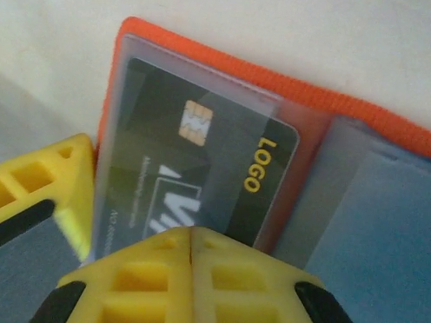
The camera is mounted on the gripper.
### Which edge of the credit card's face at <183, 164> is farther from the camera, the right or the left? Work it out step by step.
Normal (right, down, forward): (-0.45, 0.32, -0.84)
Result: left

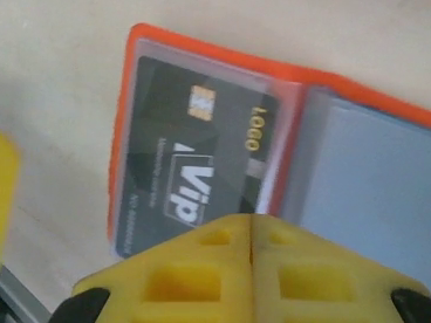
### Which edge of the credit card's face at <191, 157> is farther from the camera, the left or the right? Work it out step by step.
Normal (right, down, forward): (-0.46, 0.34, -0.82)
Result: left

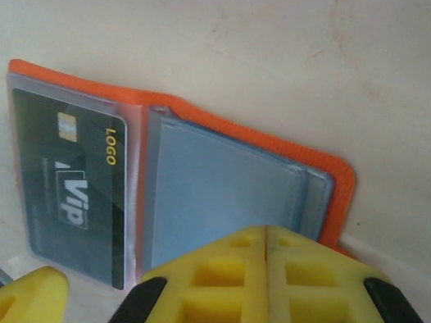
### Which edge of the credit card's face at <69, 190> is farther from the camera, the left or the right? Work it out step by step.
Normal (right, down, forward): (-0.43, 0.39, -0.82)
Result: left

